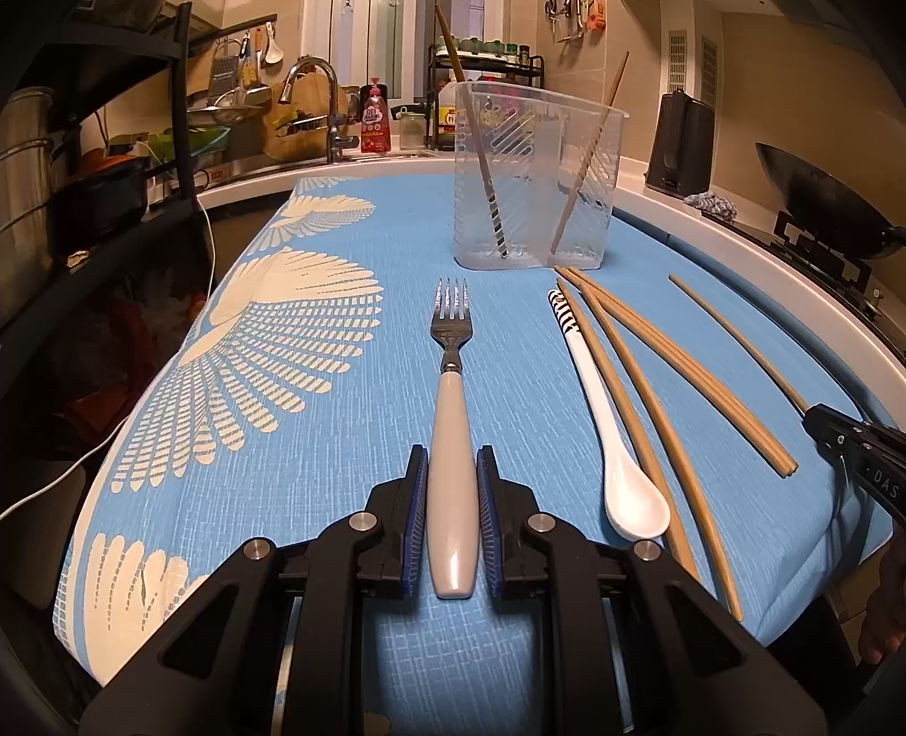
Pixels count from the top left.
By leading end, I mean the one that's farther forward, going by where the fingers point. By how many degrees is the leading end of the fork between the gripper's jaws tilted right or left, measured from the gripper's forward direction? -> 0°
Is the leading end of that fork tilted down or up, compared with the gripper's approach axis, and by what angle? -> 21° up
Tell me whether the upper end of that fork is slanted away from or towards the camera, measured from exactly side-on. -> away from the camera
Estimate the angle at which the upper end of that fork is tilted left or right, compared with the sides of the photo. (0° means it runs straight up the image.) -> 0°
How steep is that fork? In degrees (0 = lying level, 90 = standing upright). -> 3°
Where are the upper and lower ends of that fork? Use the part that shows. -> <451, 279> and <453, 599>
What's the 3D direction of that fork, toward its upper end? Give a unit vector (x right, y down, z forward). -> (-0.01, -0.59, 0.81)
